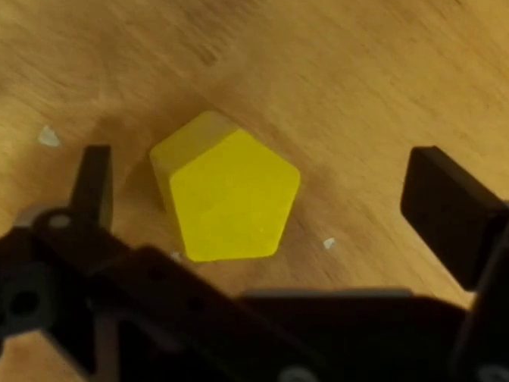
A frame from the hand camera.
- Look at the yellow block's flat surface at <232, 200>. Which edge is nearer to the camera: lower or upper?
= Upper.
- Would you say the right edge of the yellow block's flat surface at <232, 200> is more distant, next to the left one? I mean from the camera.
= Yes.
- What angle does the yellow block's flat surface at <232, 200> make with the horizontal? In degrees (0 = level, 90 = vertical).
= 2°.
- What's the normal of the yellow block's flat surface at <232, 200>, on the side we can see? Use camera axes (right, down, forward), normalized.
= (0.30, 0.21, -0.93)
